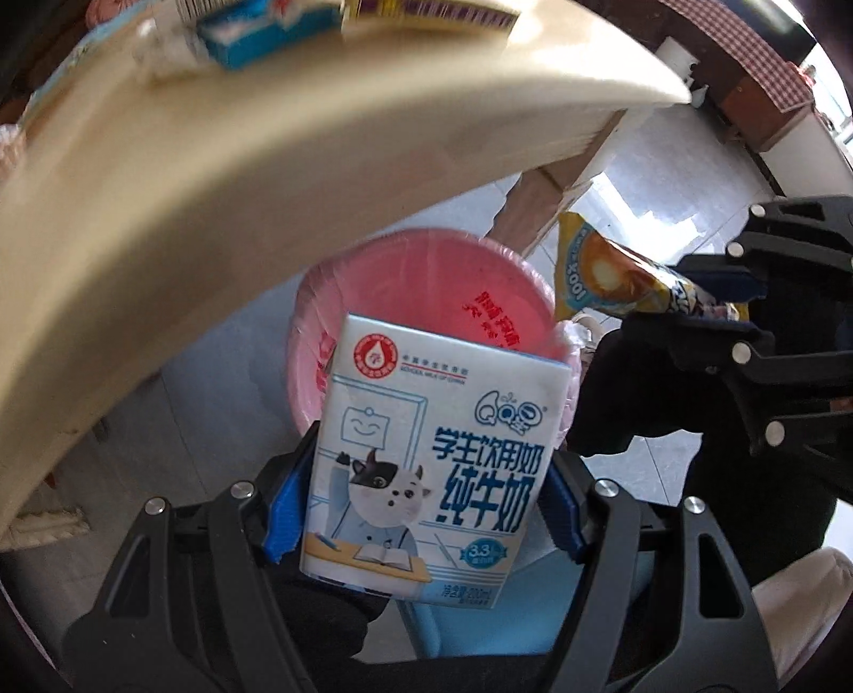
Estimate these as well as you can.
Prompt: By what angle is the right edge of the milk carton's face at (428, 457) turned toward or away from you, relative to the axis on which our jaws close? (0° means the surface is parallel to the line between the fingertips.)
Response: Away by 2°

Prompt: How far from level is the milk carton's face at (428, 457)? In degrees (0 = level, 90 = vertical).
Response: 11°

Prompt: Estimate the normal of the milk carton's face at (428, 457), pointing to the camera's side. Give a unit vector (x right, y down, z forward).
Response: (0.05, -0.03, -1.00)

